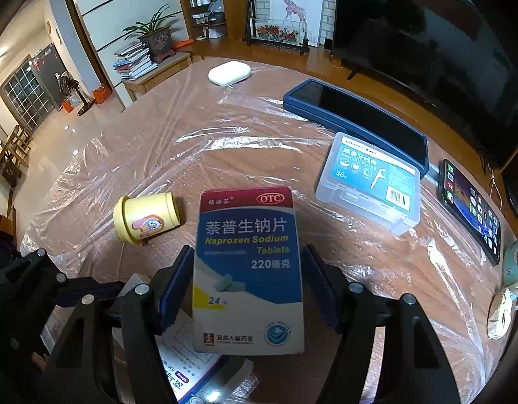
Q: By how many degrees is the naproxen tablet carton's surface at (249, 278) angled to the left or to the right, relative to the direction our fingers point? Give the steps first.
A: Normal (right, down, forward): (-0.01, -0.48, -0.88)
Fingers: (-0.04, -0.26, 0.96)
Result: 4° to the left
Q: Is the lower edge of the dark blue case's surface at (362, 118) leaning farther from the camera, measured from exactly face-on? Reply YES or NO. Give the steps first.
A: Normal (right, down, forward): (-0.01, -0.50, -0.86)
Result: NO
